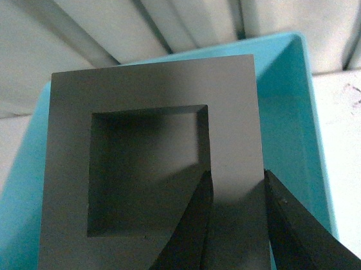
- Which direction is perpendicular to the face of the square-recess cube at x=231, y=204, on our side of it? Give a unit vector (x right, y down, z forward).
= x=-0.19, y=-0.14, z=-0.97
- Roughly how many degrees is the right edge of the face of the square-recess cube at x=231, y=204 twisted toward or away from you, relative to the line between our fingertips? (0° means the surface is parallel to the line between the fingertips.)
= toward by 6 degrees
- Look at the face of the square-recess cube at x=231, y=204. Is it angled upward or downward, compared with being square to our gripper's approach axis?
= up
